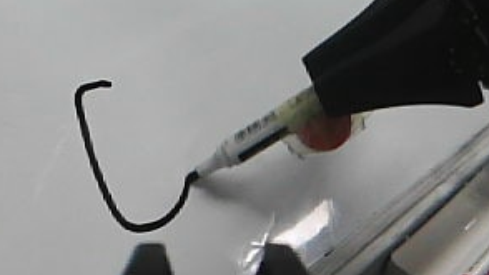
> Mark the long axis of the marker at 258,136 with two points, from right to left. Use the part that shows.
319,99 and 197,173
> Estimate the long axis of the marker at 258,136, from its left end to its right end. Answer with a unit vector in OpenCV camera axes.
(0.77, -0.46, -0.45)
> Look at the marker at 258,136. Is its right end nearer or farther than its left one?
Nearer.
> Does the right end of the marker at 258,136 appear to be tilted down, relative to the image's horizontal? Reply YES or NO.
NO
